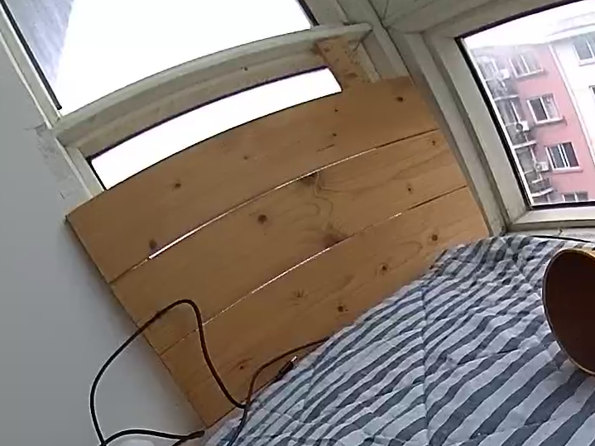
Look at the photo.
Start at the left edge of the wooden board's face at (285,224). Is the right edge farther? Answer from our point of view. yes
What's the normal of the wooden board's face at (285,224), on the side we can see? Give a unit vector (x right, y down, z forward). x=0.40, y=-0.24, z=-0.88
